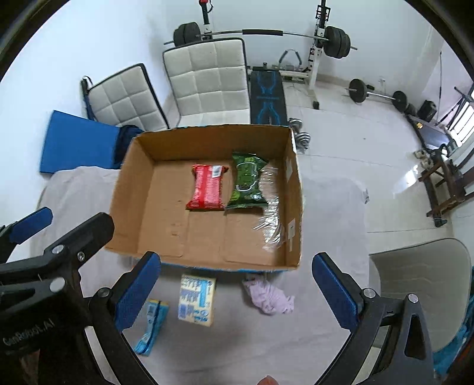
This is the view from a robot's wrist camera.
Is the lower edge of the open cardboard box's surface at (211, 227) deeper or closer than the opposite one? Closer
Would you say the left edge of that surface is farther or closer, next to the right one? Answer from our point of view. Farther
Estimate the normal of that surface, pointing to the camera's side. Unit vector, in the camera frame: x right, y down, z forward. (-0.08, -0.37, -0.92)
